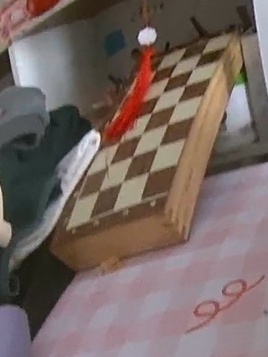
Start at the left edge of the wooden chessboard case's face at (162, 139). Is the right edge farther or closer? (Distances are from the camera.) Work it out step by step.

Normal (right, down, forward): x=-0.54, y=-0.64, z=-0.55
Result: closer

